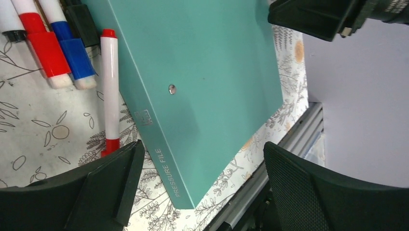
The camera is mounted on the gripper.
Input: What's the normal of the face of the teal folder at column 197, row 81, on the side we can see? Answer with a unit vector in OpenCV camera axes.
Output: [0.75, 0.02, -0.66]
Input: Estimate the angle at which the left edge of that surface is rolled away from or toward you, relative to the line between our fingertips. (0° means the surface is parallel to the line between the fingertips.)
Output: 49 degrees toward.
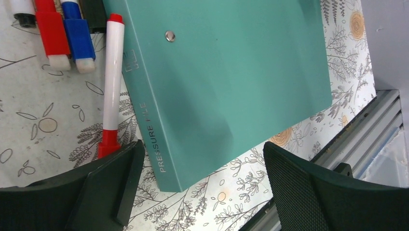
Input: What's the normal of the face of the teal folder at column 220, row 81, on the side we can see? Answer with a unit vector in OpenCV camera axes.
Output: [0.55, 0.02, -0.83]
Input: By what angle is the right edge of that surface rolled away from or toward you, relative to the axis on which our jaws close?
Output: 34 degrees away.
